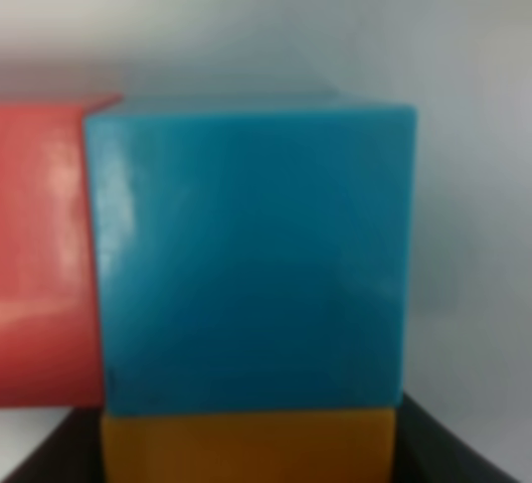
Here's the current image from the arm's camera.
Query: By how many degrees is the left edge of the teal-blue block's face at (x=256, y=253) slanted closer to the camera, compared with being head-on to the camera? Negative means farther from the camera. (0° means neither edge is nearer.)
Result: 5
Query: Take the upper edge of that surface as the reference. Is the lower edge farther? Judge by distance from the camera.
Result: Yes.
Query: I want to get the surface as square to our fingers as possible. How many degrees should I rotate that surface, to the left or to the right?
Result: 0°.
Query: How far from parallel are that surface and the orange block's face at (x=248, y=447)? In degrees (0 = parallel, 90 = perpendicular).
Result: 1°.
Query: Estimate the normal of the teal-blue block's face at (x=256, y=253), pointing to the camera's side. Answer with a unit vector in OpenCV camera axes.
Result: [0.09, 0.27, -0.96]
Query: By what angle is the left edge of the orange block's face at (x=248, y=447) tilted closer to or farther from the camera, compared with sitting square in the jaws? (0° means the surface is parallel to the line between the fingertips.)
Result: 0°.
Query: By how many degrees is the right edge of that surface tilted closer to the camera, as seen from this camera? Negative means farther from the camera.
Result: -4
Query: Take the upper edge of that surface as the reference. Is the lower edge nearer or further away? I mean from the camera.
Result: Further away.
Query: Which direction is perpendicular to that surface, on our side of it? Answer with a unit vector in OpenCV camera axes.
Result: [0.09, 0.28, -0.95]
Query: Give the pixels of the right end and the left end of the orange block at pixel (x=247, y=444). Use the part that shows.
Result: (x=397, y=440) and (x=102, y=449)
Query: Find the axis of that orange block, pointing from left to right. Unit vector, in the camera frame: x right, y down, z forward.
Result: [1.00, -0.03, 0.09]
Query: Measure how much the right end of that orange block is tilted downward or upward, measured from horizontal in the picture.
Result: 2° upward.
